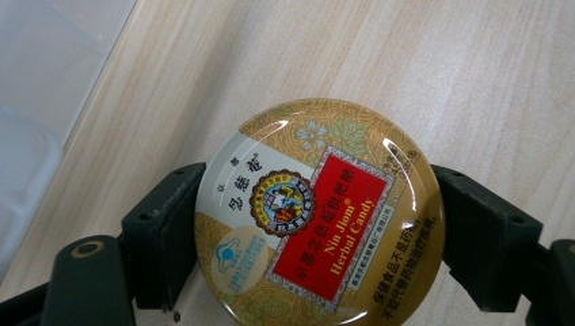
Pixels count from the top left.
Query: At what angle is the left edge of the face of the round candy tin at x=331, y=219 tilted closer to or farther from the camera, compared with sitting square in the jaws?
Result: farther by 2°
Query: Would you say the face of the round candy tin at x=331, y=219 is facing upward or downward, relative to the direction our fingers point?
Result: up
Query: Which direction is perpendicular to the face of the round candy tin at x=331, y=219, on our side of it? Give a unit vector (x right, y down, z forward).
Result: (-0.03, -0.03, -1.00)
